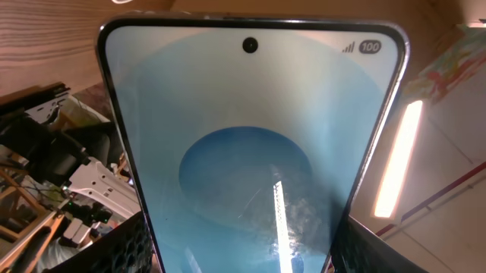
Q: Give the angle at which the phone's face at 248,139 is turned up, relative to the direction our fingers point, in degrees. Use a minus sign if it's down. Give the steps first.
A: Normal (right, down, forward): [-0.04, 0.49, -0.87]
Fingers: [0.01, -0.44, 0.90]
Result: -3
